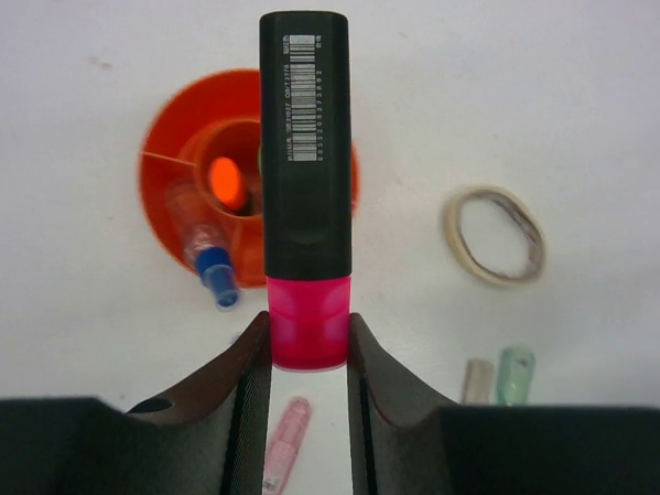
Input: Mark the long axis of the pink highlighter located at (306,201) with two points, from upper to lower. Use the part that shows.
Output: (303,12) and (308,369)
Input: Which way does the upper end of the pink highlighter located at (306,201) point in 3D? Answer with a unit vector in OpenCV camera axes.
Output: (0.00, -0.98, -0.20)
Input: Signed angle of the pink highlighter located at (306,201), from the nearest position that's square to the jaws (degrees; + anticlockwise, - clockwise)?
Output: 1
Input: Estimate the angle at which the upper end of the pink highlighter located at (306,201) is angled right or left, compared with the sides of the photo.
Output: 1° left
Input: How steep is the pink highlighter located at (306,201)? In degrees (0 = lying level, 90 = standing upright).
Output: 15°
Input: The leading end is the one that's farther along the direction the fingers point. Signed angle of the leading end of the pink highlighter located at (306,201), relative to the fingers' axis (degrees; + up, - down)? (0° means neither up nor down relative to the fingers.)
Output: 56
